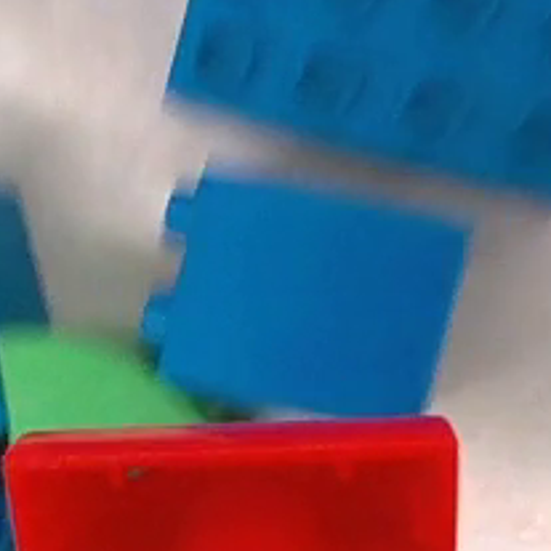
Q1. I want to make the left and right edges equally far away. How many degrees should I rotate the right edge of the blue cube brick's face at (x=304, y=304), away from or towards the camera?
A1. Turn it 6° away from the camera

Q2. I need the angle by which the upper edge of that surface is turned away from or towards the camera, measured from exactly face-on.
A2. 2° towards

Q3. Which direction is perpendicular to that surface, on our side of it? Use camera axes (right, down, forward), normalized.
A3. [-0.13, 0.01, -0.99]

